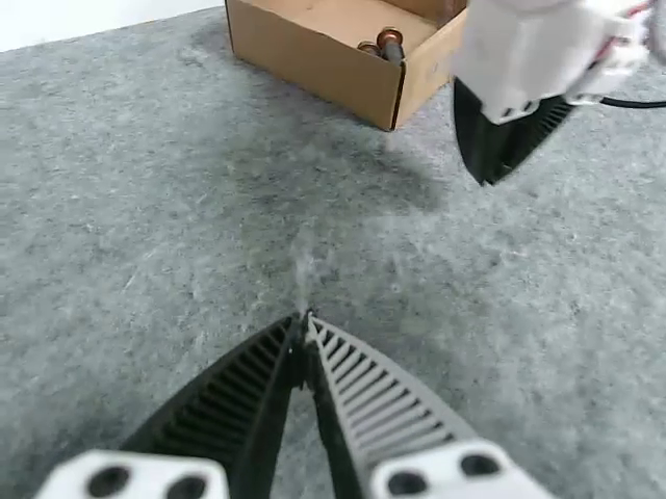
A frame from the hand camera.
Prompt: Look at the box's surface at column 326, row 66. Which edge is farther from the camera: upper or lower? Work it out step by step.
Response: Normal (right, down, forward): (-0.60, 0.64, -0.49)
Result: Lower.

